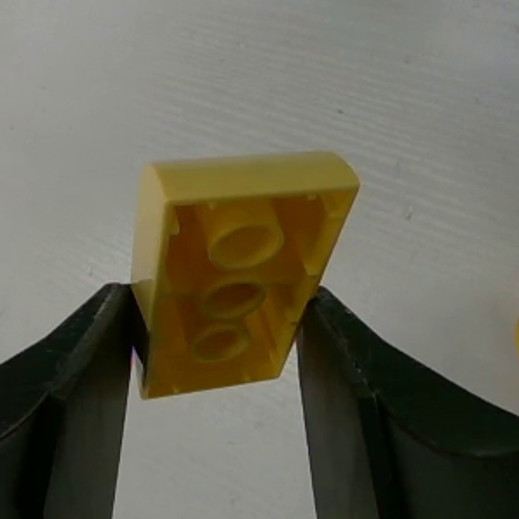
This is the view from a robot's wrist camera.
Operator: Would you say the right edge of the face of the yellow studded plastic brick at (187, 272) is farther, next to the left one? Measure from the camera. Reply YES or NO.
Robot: YES
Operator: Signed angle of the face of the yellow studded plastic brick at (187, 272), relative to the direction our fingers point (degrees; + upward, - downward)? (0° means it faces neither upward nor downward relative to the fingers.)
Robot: 3
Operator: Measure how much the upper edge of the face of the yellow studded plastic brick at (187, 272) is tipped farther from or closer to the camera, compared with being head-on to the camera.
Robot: closer by 51°
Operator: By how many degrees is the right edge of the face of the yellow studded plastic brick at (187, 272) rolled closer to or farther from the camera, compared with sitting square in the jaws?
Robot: farther by 16°
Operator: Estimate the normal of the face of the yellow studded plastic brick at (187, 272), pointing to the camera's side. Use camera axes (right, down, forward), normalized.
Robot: [0.31, 0.74, -0.60]
